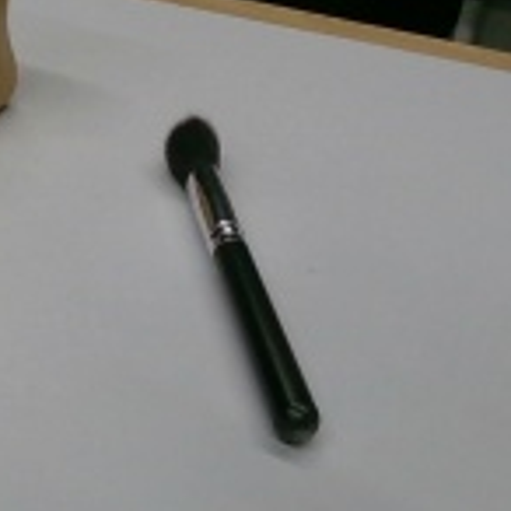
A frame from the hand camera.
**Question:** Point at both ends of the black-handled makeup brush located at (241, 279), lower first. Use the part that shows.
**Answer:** (306, 441) and (178, 123)

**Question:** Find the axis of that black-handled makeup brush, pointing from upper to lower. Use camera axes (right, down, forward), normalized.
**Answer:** [0.27, 0.61, -0.75]

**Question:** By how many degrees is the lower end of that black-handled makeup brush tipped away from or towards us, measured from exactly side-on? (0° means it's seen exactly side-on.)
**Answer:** 50 deg towards.

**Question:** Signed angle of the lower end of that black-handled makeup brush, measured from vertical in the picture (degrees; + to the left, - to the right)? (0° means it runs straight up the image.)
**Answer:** -22

